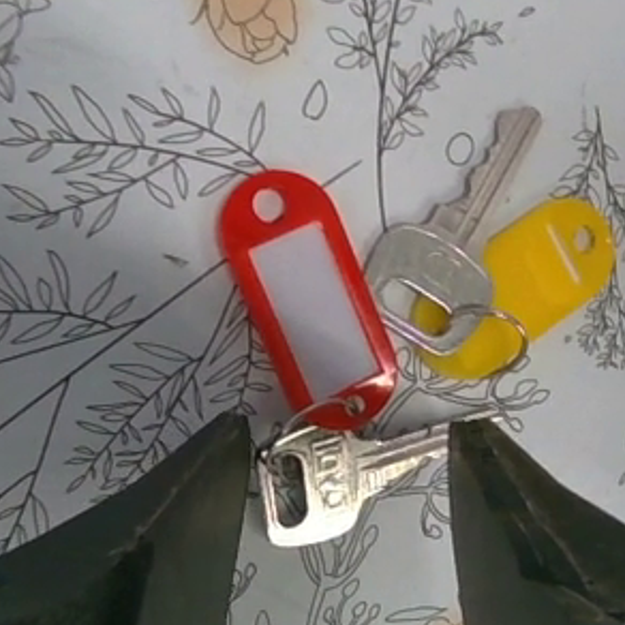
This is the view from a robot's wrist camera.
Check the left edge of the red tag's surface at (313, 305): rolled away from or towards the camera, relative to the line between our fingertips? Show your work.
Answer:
Normal (right, down, forward): (0.26, 0.02, -0.97)
Line between the fingertips: (1.00, 0.00, -0.06)
Result: Towards.
